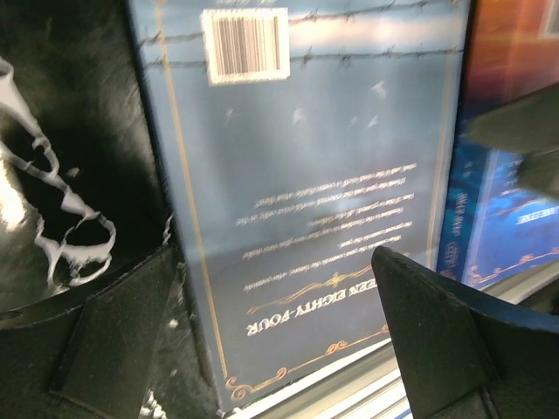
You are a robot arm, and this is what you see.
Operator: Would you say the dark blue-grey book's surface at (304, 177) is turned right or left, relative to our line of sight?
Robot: right
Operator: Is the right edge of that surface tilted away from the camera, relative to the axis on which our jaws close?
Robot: yes
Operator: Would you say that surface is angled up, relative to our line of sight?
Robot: no
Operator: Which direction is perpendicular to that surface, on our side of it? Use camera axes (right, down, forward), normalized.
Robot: x=0.43, y=0.33, z=-0.84
